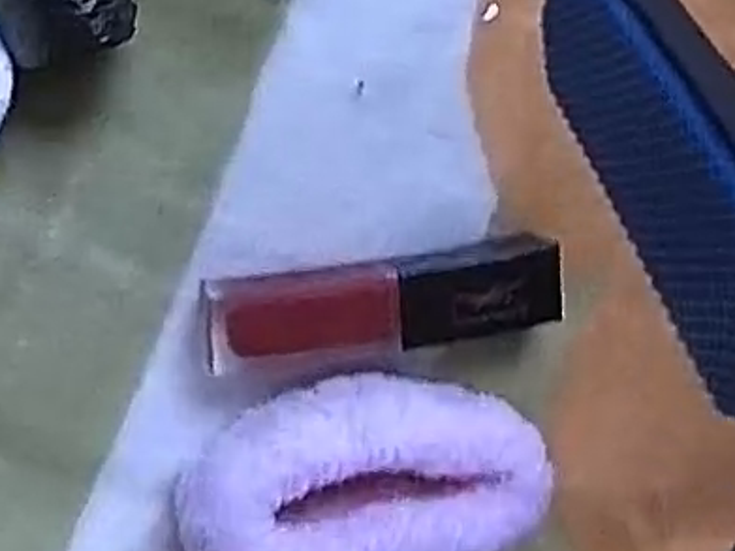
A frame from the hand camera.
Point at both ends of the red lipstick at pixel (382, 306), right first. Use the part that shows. (560, 274) and (203, 326)
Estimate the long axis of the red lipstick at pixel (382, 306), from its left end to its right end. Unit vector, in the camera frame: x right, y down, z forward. (0.98, -0.11, 0.14)
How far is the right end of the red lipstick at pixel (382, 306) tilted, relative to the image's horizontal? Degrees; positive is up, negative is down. 8
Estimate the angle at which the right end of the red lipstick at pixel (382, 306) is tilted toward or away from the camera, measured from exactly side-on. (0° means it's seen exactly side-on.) 9° away from the camera.
